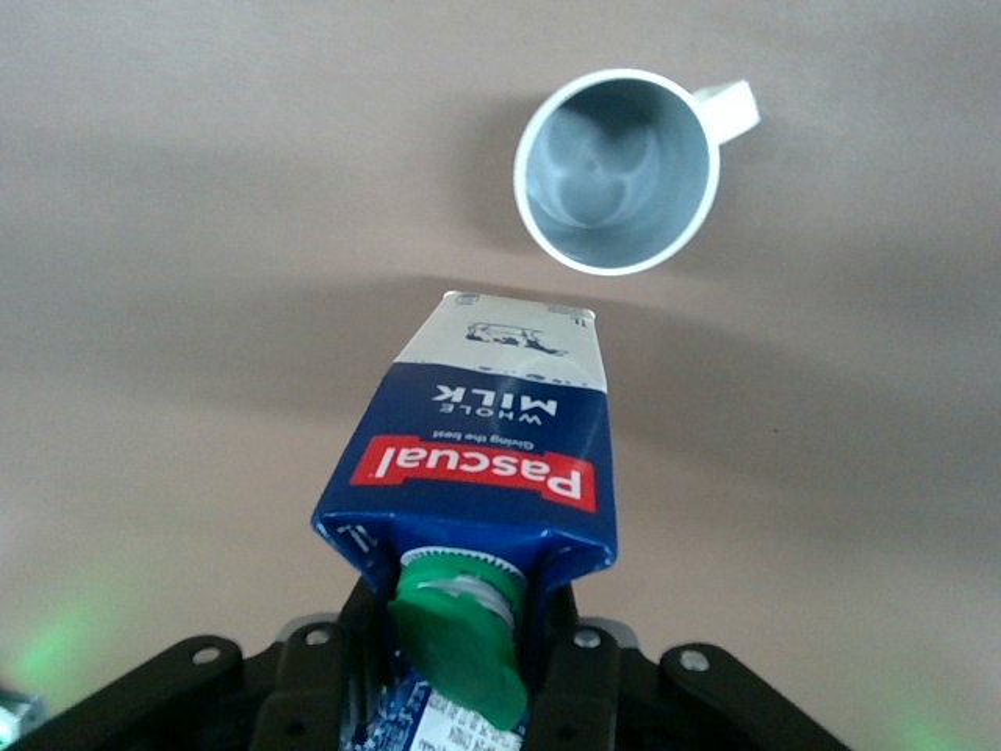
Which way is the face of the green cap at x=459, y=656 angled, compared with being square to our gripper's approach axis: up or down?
Down
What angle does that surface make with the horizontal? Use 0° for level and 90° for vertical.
20 degrees
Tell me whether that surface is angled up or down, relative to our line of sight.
Down
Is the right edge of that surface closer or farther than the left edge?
Closer
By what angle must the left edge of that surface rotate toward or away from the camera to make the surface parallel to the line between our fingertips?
Turn it toward the camera by 23 degrees
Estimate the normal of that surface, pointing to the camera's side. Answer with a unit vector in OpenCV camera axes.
[-0.40, 0.34, -0.85]
